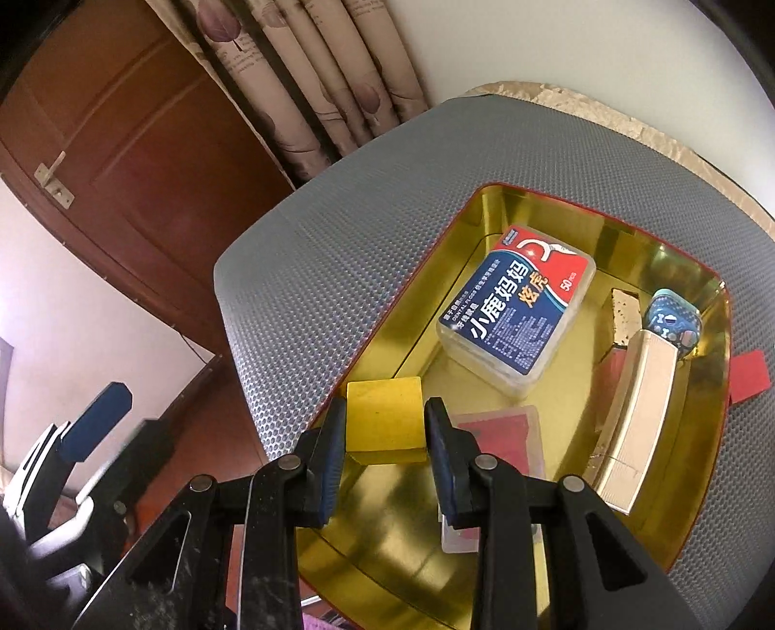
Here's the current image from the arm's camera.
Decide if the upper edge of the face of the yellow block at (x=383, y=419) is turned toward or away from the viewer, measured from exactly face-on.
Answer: Away.
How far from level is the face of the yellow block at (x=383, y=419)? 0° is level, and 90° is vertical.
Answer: 9 degrees.
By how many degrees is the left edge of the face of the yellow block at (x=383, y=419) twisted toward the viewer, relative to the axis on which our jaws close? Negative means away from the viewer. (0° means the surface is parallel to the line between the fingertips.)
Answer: -12
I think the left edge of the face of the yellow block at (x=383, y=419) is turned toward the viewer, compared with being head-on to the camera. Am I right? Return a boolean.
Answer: False
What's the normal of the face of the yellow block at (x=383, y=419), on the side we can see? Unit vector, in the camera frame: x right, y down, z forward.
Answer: x=-0.19, y=-0.53, z=-0.83
